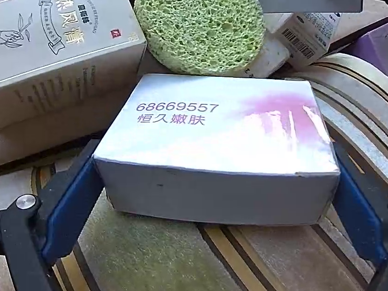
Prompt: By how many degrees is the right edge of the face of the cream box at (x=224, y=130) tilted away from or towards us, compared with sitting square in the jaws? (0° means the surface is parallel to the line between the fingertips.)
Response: Towards us by 1 degree.

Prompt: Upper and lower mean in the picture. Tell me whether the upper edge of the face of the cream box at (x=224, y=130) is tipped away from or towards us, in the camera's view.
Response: Away from us.

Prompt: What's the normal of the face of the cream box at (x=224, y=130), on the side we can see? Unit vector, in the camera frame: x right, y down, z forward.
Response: [-0.05, -0.68, -0.73]

